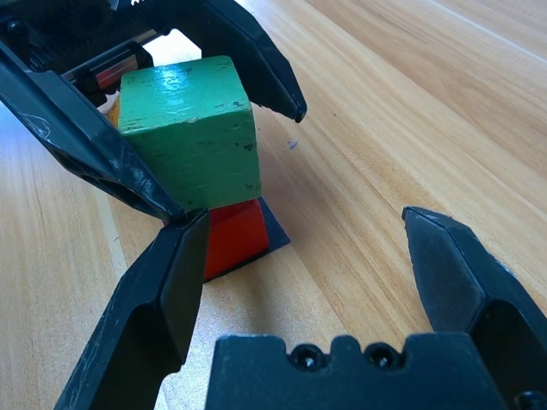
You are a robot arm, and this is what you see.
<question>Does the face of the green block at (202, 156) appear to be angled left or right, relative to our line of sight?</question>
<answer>right</answer>
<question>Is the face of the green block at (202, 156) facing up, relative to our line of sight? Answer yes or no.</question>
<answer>no</answer>
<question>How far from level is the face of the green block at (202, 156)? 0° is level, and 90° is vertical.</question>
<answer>84°</answer>
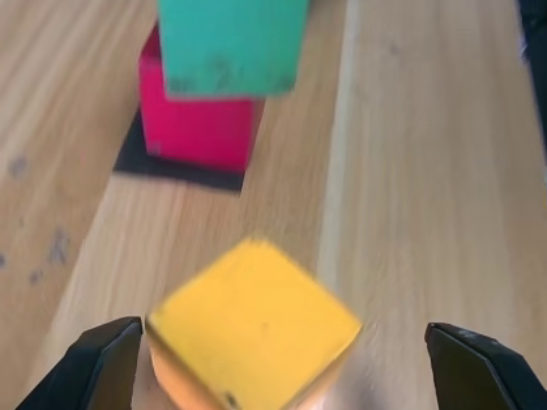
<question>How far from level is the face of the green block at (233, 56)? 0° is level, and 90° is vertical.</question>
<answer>90°</answer>
